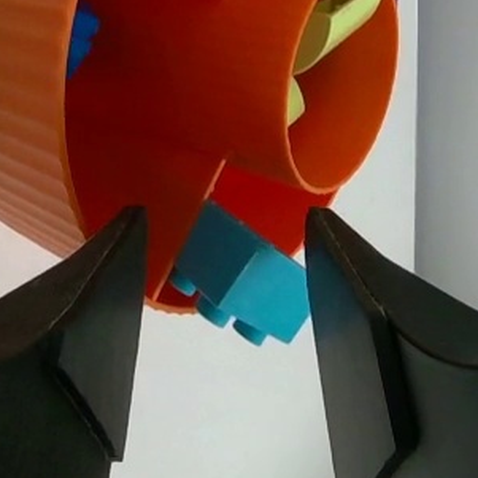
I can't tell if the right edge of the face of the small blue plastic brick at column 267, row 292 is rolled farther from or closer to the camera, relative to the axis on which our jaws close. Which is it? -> Farther
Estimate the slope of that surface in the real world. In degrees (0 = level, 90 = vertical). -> 20°
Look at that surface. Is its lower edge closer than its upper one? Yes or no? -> No
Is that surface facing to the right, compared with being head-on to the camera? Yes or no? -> Yes
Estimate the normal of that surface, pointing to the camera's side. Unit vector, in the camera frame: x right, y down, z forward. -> [0.56, 0.29, -0.77]
